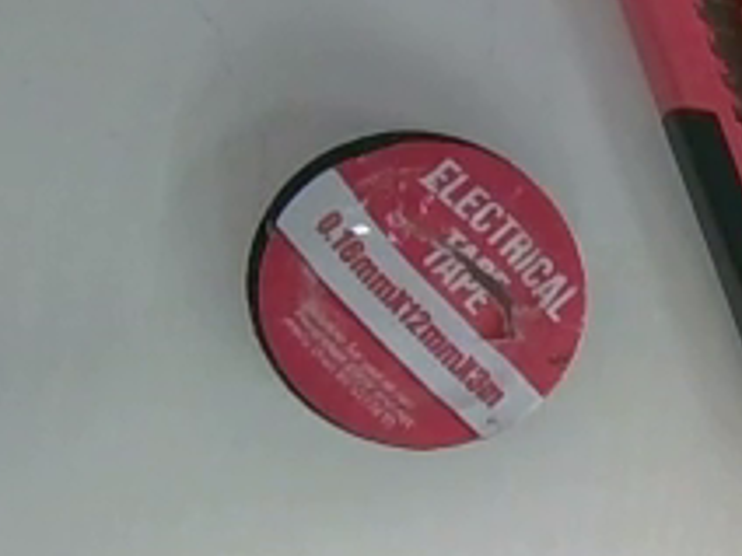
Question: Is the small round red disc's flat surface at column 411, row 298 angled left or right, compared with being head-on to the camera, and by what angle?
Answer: 5° right

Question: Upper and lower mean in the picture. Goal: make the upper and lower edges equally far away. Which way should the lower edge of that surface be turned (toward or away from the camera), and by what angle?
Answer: 0°

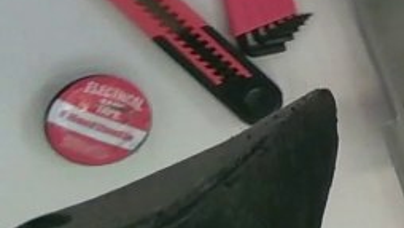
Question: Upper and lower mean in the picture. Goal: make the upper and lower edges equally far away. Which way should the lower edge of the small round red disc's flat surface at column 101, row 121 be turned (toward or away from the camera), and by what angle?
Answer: turn it 4° away from the camera

